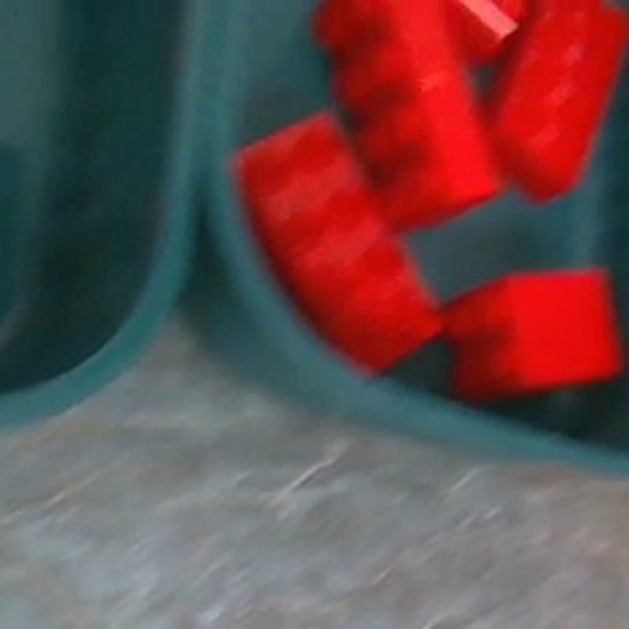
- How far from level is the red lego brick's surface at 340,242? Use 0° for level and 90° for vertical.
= 3°
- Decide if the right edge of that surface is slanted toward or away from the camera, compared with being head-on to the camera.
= Away
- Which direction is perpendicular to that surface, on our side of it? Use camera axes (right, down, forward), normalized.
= [0.40, -0.21, -0.89]
